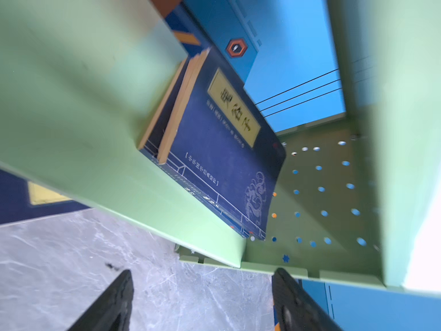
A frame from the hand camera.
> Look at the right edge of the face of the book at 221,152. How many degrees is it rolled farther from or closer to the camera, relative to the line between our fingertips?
farther from the camera by 42 degrees
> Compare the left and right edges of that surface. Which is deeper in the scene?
the right edge
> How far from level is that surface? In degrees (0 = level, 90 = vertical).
14 degrees
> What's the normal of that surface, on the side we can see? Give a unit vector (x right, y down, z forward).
x=0.74, y=0.00, z=-0.67
